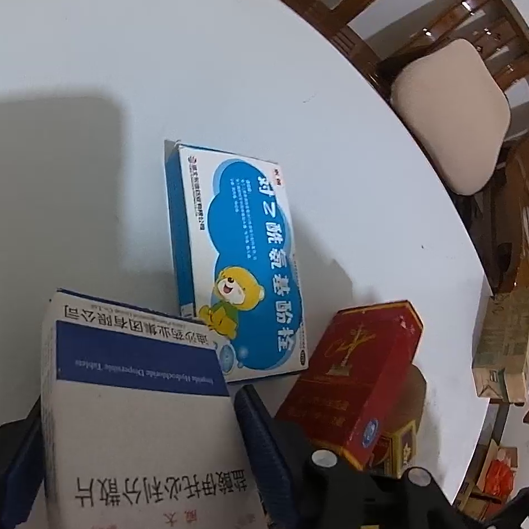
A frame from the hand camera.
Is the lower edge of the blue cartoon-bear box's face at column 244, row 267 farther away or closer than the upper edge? Closer.
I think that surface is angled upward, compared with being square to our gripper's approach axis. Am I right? Yep.
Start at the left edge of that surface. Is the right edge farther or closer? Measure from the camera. Farther.
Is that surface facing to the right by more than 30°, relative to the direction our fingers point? Nope.
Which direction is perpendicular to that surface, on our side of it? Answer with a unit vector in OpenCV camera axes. x=0.55, y=-0.21, z=-0.81
